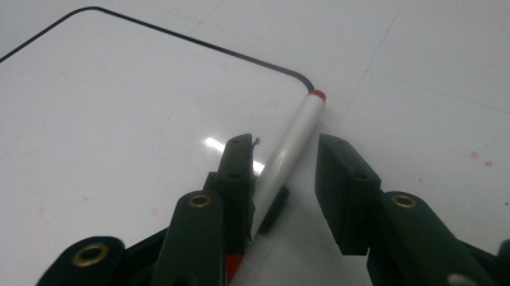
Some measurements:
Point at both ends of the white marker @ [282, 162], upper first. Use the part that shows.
[319, 90] and [246, 234]
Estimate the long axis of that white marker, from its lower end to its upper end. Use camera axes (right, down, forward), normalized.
(0.45, -0.77, 0.46)
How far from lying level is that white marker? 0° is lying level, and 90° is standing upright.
0°
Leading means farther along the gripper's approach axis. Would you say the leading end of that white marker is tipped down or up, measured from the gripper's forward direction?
Up
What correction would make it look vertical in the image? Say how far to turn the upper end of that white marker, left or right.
Turn it 27° left
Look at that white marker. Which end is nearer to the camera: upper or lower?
Lower
